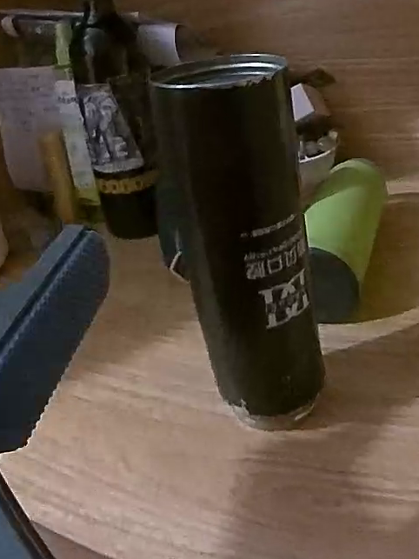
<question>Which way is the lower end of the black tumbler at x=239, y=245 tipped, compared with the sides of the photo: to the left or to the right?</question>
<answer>right</answer>
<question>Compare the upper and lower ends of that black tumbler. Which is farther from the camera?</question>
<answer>lower</answer>
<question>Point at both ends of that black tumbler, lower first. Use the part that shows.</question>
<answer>x=281, y=427 and x=207, y=59</answer>
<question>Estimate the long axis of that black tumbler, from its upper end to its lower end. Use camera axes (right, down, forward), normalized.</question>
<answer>(0.19, 0.83, 0.52)</answer>
